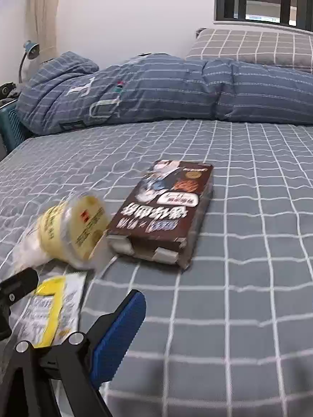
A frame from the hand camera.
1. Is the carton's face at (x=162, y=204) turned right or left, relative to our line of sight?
left
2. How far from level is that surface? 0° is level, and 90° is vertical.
3 degrees
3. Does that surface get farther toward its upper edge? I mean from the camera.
yes
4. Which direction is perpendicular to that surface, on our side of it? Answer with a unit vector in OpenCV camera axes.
(-0.20, -0.76, -0.61)
